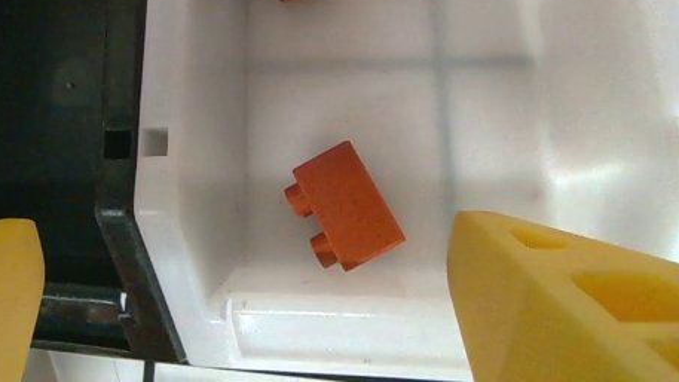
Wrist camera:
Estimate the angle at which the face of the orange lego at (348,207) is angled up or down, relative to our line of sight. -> Up by 1°.
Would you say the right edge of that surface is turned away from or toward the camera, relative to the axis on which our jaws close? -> Toward the camera.
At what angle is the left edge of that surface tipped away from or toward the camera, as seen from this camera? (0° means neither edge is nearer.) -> Away from the camera by 2°.
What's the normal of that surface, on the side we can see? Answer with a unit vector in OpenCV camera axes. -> [-0.05, -0.04, -1.00]
